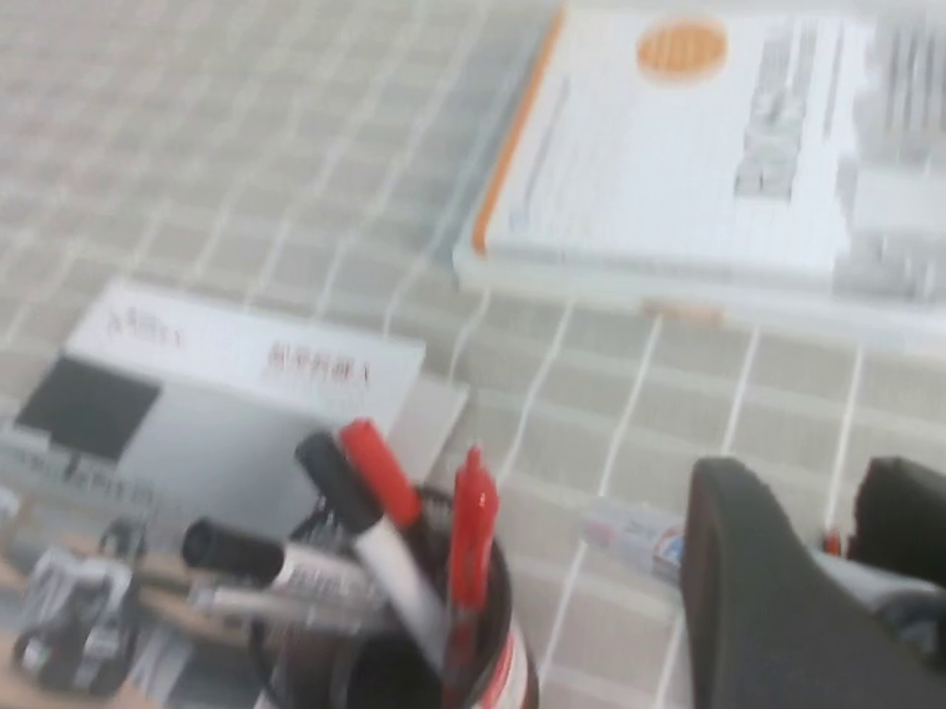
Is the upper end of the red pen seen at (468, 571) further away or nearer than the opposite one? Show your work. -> Ends: upper (479, 448); lower (456, 704)
Axis, lower to upper (right, down, forward): x=0.08, y=-0.93, z=-0.36
Result: Nearer
